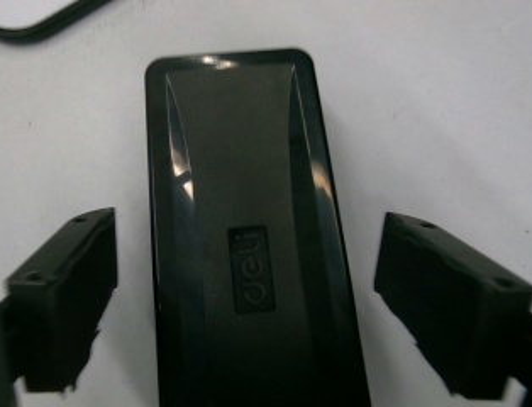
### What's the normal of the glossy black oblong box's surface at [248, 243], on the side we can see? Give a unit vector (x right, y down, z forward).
(0.12, -0.25, -0.96)

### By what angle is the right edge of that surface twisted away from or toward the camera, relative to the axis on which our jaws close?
2 degrees toward

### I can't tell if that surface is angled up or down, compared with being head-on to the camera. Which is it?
up

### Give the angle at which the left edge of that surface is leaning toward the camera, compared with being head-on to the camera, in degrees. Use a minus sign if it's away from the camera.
4

